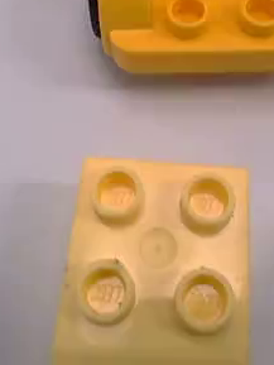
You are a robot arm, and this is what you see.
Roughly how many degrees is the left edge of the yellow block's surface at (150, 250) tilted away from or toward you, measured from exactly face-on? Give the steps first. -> Normal (right, down, forward): [-0.04, -0.25, -0.97]
Result: 1 degree away from me.
